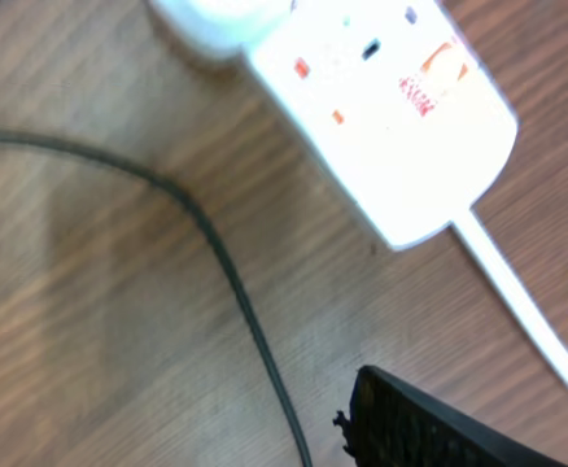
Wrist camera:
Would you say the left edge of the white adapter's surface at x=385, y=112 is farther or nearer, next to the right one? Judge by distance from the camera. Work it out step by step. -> Normal (right, down, forward): [0.25, 0.25, -0.94]
Result: nearer
